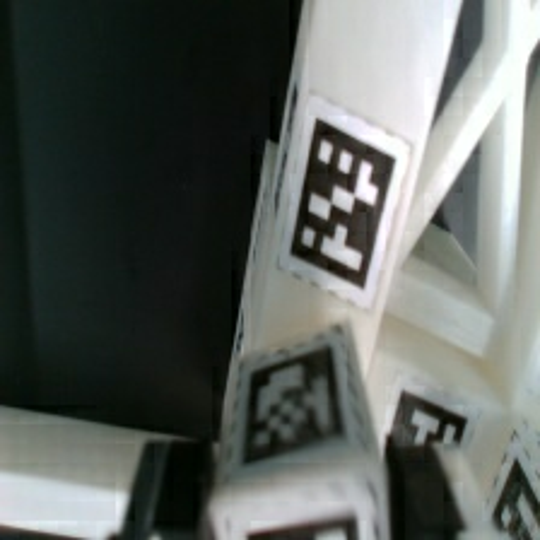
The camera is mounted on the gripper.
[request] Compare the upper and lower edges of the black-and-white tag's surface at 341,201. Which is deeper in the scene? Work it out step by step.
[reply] Normal (right, down, forward): x=-0.01, y=0.39, z=-0.92
Result: Lower.
